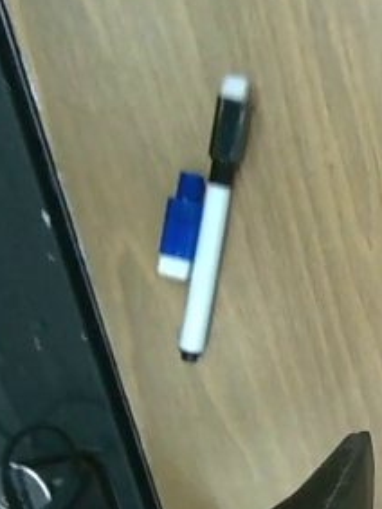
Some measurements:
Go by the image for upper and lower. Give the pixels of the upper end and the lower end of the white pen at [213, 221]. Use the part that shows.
[239, 74] and [190, 361]
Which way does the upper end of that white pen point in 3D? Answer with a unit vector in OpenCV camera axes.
(0.17, -0.97, -0.18)
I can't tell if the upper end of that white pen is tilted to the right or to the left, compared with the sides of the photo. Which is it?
to the right
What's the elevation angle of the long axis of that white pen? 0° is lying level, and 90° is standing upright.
3°
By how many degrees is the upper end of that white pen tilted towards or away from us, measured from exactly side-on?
8° towards us
